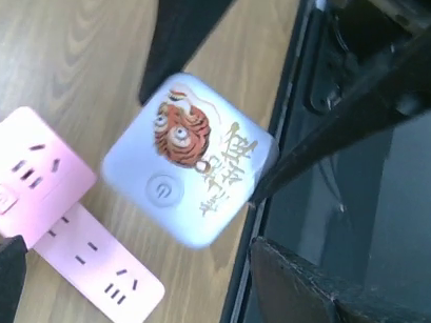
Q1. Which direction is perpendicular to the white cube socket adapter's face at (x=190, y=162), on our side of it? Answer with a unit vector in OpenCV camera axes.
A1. [0.09, -0.12, -0.99]

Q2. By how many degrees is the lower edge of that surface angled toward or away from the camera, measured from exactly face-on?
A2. 7 degrees toward the camera.

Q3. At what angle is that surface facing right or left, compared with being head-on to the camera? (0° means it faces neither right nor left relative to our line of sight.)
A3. 2 degrees right.

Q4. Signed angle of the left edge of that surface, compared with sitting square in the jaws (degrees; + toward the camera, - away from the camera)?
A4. -3

